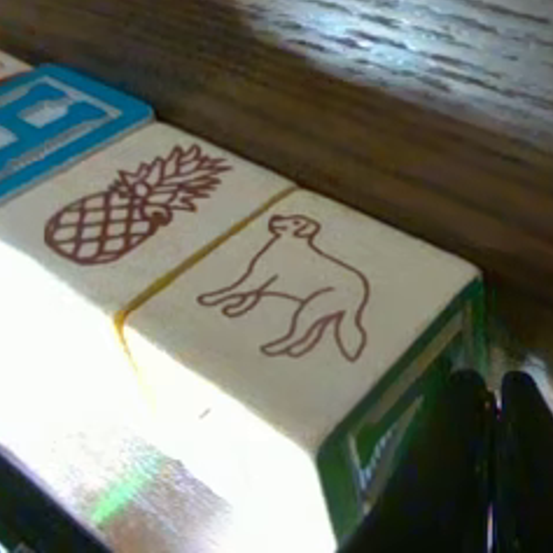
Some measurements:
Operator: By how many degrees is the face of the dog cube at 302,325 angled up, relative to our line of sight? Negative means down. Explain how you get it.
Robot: Normal (right, down, forward): (-0.14, -0.73, -0.67)
Result: 43
